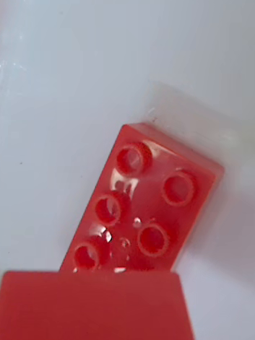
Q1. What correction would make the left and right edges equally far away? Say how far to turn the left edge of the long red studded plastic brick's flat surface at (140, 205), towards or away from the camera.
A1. turn it towards the camera by 19 deg

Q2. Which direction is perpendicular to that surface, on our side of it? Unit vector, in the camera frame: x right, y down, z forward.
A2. x=-0.34, y=0.07, z=-0.94

